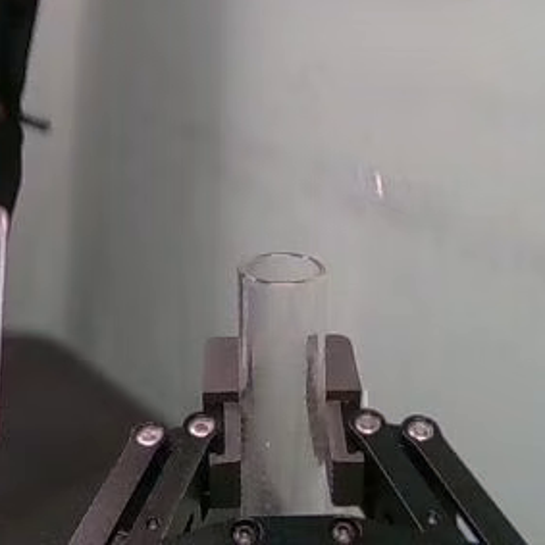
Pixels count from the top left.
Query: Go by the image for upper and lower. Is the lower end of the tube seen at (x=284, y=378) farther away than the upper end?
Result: yes
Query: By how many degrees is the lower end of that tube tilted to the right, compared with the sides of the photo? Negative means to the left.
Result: -1
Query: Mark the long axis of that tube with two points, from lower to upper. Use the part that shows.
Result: (x=281, y=517) and (x=288, y=253)
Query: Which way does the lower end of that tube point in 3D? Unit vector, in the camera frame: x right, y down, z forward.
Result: x=-0.03, y=0.98, z=0.19
